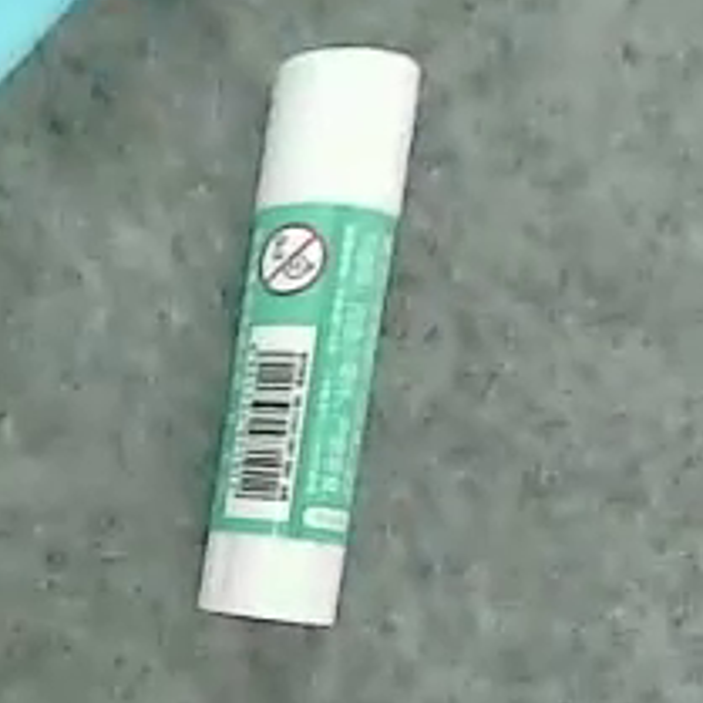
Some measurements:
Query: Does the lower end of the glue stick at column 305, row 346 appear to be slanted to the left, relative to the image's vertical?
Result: yes
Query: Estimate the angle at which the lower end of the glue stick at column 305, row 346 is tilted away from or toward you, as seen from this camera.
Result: 9 deg toward
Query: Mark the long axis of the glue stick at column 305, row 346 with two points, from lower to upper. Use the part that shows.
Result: column 262, row 620 and column 352, row 48
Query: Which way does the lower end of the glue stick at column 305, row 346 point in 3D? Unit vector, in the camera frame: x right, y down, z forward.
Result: (-0.11, 0.98, -0.16)
